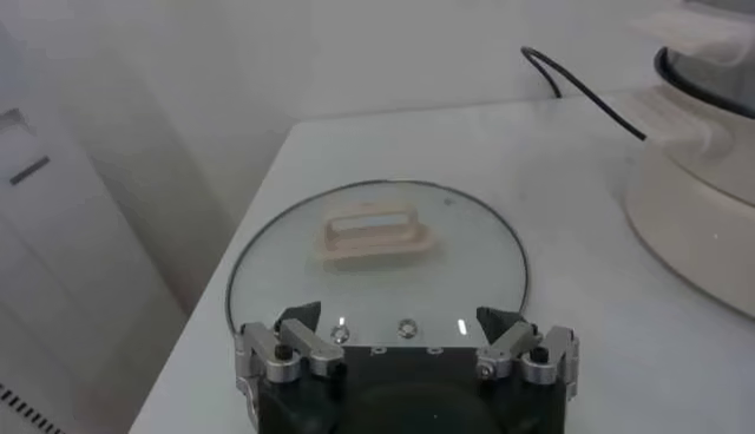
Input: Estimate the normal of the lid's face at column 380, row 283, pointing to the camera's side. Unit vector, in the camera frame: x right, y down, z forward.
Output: [-0.09, -0.79, -0.60]
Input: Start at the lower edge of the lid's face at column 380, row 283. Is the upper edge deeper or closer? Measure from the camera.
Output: Deeper.
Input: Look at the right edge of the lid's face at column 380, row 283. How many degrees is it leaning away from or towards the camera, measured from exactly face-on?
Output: Towards by 7 deg.
